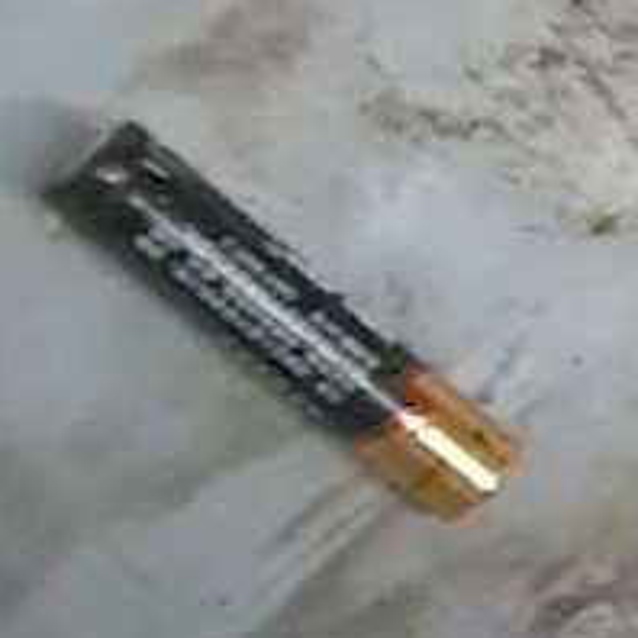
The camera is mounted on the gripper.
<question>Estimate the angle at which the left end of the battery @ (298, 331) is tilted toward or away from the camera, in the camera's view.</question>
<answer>Toward the camera by 7°</answer>
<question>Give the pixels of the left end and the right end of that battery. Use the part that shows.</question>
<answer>(85, 153) and (491, 494)</answer>
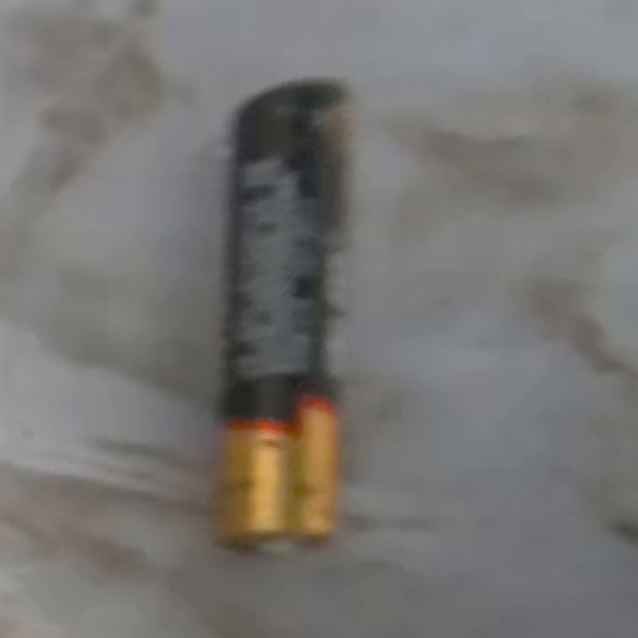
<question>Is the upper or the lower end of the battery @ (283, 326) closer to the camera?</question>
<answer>The lower end</answer>
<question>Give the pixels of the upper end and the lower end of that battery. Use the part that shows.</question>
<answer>(286, 83) and (279, 547)</answer>
